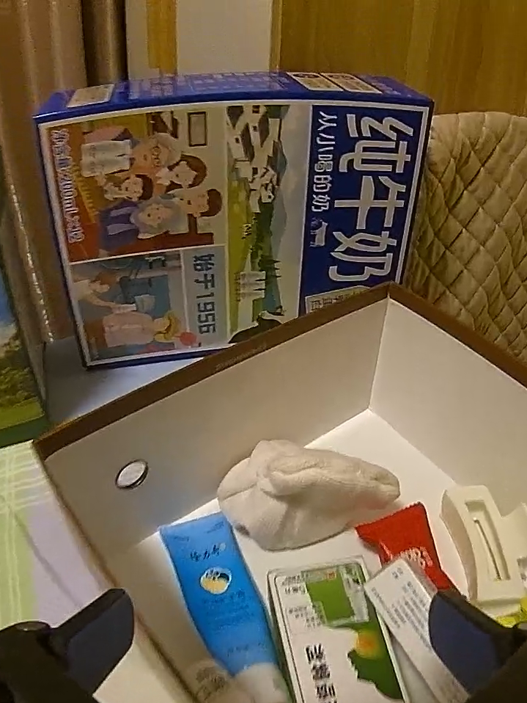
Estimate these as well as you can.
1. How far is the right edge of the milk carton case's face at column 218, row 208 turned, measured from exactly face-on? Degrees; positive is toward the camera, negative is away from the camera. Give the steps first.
Normal (right, down, forward): [0.19, 0.60, -0.78]
Result: -7
